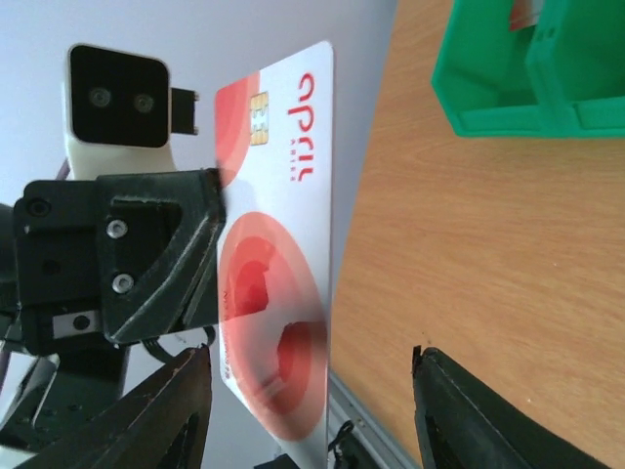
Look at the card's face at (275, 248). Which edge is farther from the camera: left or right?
the left edge
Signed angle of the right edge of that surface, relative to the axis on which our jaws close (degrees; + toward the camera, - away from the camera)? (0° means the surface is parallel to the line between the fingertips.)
51
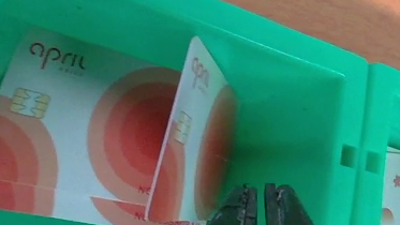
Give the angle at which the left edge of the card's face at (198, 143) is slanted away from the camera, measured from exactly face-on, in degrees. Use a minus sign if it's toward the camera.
-71
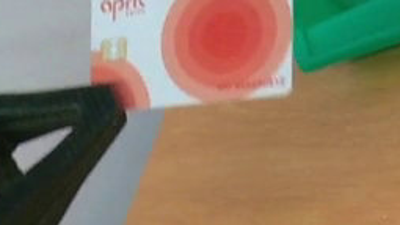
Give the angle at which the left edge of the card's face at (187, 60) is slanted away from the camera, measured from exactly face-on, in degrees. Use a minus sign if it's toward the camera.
17
